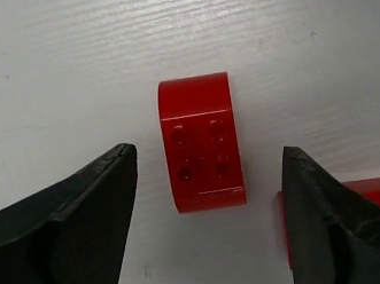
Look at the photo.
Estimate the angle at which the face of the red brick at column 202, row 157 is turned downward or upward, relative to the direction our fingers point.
43° up
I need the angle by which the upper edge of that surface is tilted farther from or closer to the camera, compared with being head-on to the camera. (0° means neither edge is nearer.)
14° closer
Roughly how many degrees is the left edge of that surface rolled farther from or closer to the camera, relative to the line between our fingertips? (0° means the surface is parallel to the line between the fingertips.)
3° closer
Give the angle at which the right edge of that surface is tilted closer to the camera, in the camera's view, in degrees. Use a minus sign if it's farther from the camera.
0
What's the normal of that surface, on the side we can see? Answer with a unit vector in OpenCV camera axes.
[-0.03, 0.22, -0.98]
